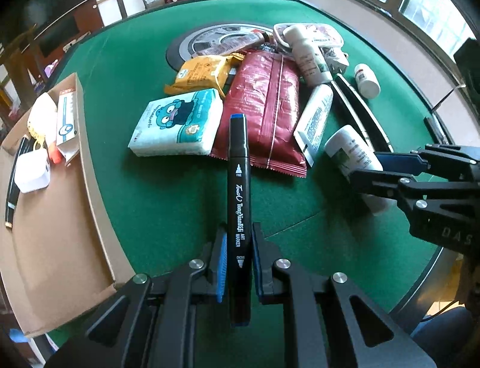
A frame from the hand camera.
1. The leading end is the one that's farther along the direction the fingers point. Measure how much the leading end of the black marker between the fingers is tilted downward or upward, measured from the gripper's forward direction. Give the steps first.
Ends: upper x=238, y=113; lower x=240, y=326
Axis, lower to upper (right, down, forward): x=-0.01, y=-0.96, z=0.28
Fingers: x=-0.01, y=-0.29, z=0.96
Result: 57° upward
